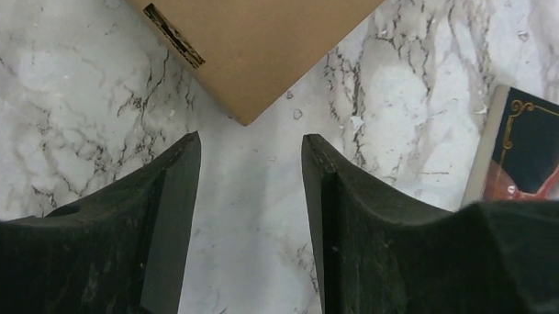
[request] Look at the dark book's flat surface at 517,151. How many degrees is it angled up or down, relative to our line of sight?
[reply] Down by 12 degrees.
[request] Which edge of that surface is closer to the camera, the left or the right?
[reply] Left.
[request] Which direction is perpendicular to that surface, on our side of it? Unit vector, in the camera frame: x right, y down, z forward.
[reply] [0.27, 0.18, -0.95]
